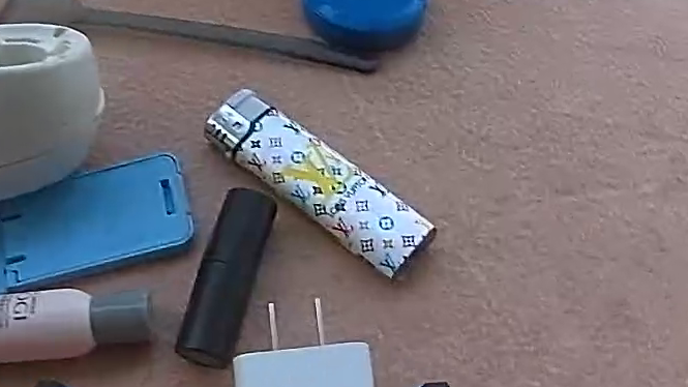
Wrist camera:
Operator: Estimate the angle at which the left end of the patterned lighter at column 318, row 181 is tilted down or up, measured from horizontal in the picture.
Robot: 38 degrees up
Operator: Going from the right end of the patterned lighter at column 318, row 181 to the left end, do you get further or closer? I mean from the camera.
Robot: further
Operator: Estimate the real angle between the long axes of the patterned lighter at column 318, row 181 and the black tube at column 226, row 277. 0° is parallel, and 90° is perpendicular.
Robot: 60 degrees
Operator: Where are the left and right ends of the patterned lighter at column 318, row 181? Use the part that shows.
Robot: column 218, row 104 and column 416, row 259
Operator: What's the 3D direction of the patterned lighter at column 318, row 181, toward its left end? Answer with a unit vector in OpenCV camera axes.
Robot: [-0.75, -0.58, 0.30]
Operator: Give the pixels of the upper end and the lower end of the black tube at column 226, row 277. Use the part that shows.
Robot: column 253, row 189 and column 200, row 365
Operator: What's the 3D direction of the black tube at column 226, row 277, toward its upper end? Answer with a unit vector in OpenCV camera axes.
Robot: [0.19, -0.85, 0.50]
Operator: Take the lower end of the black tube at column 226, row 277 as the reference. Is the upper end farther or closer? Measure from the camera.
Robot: farther
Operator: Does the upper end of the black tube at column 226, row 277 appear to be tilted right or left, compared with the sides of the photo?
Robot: right
